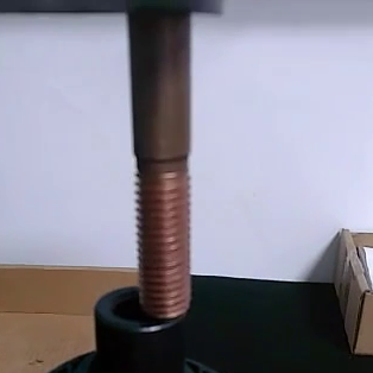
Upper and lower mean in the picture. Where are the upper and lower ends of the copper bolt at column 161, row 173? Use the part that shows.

column 158, row 9 and column 164, row 319

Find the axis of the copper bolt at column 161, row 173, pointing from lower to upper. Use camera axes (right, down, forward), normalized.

(0.00, -0.96, -0.28)

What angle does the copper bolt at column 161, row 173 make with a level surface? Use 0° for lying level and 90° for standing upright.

86 degrees.

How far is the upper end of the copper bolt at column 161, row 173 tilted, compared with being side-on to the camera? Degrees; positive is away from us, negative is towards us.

-16

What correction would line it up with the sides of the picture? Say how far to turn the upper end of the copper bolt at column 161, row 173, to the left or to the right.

Turn it 1 degree to the right.

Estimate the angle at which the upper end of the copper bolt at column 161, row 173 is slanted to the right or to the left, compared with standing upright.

1 degree to the left.

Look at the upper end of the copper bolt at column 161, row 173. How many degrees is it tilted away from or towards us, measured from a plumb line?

4 degrees away from us.

